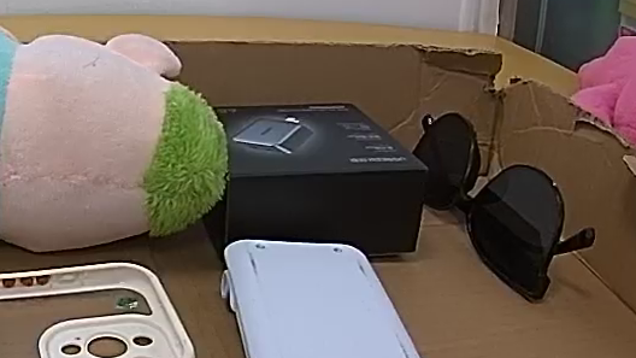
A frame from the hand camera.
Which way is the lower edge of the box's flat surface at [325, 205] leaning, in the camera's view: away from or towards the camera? away from the camera
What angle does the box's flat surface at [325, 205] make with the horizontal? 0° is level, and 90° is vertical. 86 degrees
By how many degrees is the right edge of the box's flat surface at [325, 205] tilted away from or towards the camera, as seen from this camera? away from the camera by 25 degrees
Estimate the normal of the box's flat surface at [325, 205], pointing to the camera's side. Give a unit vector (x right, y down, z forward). [0.38, 0.35, -0.86]
